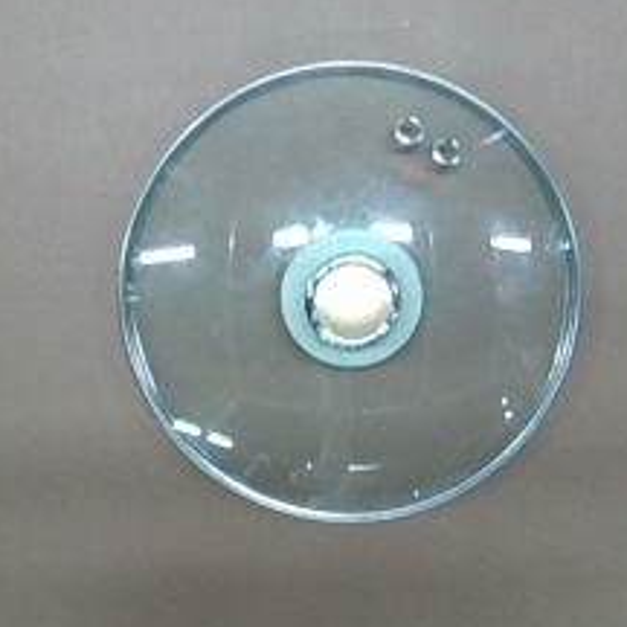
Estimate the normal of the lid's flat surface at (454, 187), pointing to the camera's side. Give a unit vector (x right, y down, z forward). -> [0.02, 0.09, -1.00]
